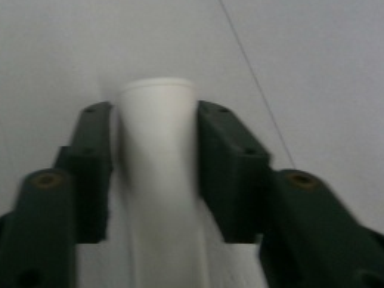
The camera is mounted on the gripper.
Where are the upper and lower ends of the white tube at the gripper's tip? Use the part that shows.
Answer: column 155, row 78 and column 169, row 287
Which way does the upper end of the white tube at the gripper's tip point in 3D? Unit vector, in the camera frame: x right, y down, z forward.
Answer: (-0.07, -1.00, 0.02)
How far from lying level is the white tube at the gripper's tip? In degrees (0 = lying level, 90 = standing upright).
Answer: 4°
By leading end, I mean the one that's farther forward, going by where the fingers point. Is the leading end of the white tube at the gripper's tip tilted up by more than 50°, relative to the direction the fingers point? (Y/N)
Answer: Y
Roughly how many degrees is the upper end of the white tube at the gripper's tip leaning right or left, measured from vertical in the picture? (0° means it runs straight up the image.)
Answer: left by 4°
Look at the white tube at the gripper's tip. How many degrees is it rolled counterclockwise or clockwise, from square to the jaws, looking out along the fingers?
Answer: counterclockwise by 4°
